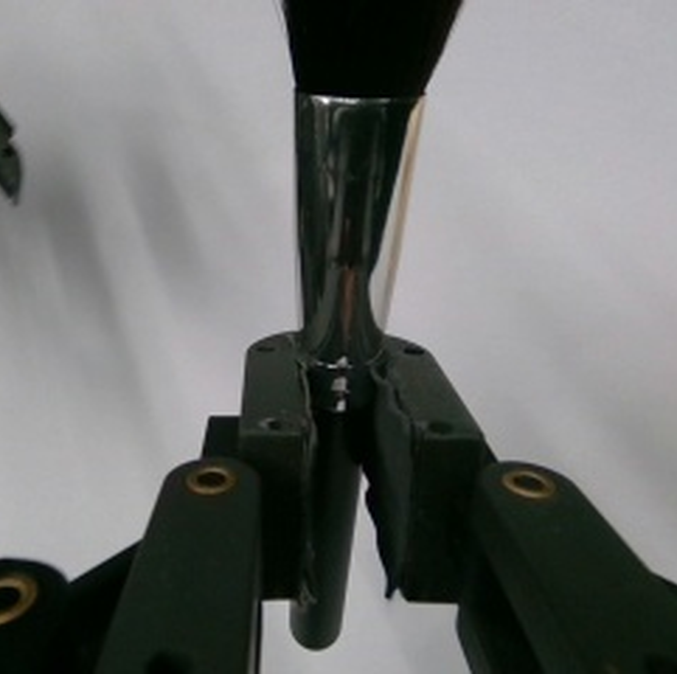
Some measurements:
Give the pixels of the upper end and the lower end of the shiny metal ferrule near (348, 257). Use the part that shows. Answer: (360, 95) and (336, 409)
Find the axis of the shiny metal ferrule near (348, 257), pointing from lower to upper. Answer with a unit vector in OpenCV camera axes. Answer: [0.06, -0.80, -0.60]
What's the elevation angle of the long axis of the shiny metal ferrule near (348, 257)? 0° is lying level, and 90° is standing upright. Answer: 67°
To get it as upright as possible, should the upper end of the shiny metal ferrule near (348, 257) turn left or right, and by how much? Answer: Turn it 13° left
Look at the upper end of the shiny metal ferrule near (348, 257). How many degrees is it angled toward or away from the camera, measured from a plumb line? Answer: 20° away
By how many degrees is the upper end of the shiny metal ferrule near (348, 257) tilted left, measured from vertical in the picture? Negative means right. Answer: -4
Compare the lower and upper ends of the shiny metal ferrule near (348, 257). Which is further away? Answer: Lower
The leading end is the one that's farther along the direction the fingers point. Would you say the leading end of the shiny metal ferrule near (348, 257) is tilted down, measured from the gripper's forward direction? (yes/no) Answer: Yes
